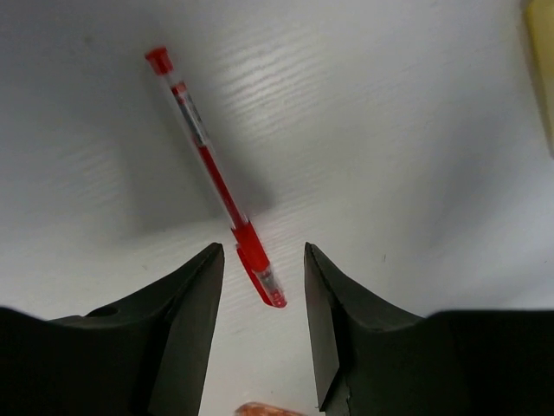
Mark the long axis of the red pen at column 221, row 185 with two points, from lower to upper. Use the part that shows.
column 276, row 310 and column 159, row 47

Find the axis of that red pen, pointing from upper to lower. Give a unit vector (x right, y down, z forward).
x=0.28, y=0.79, z=0.55

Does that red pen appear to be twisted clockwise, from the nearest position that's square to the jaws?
No.

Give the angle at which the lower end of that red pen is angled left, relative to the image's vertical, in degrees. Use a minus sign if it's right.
-24

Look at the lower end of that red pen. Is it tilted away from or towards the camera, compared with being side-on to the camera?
Away.

